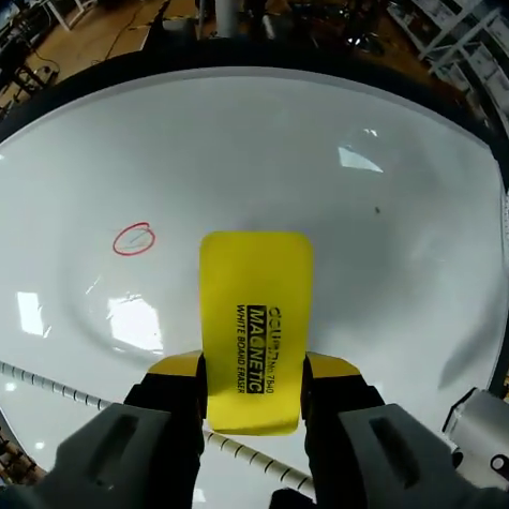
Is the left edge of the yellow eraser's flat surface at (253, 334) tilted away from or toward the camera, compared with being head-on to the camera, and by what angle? 0°
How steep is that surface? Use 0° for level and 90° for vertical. 4°
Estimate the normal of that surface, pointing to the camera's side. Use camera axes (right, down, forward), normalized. x=0.00, y=0.00, z=-1.00
